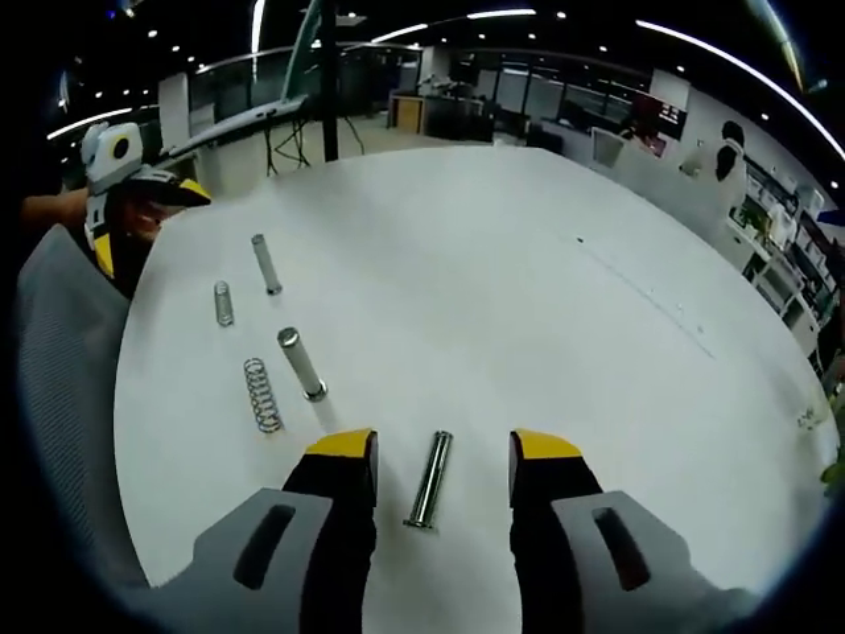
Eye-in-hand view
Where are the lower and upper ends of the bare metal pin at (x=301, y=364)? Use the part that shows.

(x=320, y=399) and (x=284, y=329)

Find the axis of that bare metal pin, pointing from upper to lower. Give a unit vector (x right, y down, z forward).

x=-0.04, y=0.69, z=0.72

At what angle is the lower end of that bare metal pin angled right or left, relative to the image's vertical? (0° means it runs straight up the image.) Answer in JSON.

{"direction": "right", "degrees": 27}

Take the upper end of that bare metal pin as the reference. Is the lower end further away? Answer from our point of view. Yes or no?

Yes.

